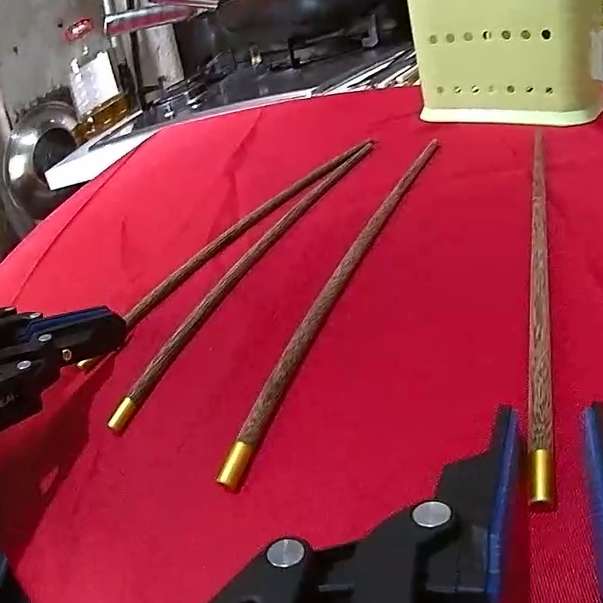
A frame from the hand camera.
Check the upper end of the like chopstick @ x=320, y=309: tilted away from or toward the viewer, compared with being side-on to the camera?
Away.
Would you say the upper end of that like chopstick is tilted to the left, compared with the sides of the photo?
No.
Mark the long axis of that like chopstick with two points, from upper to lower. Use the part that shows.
x=436, y=141 and x=226, y=488
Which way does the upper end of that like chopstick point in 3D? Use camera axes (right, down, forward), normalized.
(0.45, -0.65, 0.61)
